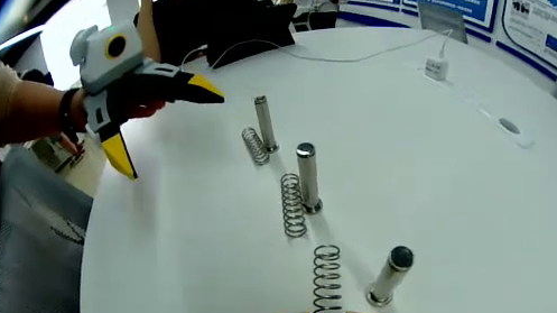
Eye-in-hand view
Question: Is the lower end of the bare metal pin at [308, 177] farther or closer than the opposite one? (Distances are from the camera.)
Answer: Farther.

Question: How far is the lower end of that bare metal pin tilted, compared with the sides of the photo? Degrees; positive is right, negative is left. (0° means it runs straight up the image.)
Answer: 5

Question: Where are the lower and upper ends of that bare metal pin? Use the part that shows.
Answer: [312, 213] and [305, 142]

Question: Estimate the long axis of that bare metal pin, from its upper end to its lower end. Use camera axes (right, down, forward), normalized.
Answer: (0.15, 0.75, 0.65)

